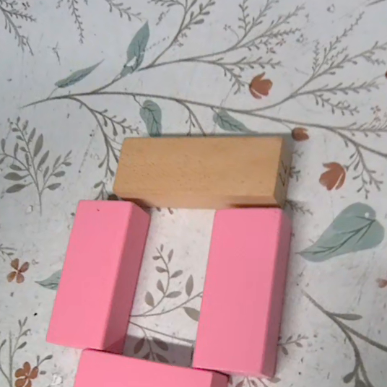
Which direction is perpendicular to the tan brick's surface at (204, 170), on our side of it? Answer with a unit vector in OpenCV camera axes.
[-0.45, -0.41, -0.80]
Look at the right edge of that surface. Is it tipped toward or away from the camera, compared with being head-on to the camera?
Toward
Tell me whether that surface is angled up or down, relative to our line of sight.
Up
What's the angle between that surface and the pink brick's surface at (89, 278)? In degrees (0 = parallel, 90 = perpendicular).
1 degree
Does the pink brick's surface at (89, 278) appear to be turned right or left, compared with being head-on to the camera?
Left
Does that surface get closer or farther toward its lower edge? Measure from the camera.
Closer
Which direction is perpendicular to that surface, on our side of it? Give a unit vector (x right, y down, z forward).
[-0.43, -0.42, -0.80]
